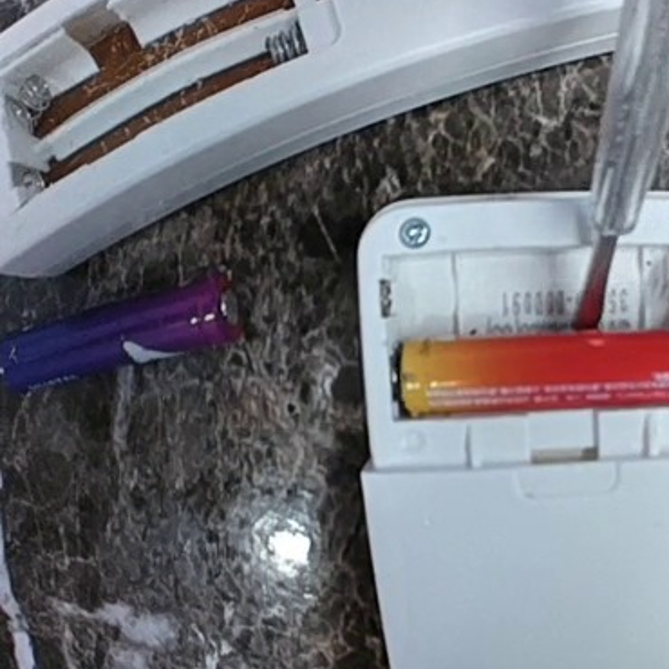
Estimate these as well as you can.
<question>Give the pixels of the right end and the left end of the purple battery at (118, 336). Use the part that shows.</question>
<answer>(236, 306) and (1, 370)</answer>
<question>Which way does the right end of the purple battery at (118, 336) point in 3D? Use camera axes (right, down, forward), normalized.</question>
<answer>x=0.96, y=-0.18, z=-0.21</answer>
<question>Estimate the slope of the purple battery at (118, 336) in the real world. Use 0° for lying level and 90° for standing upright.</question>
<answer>1 degree</answer>
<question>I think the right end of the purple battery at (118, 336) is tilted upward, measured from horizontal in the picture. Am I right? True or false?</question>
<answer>true</answer>
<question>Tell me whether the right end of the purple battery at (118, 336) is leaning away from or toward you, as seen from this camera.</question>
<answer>toward</answer>
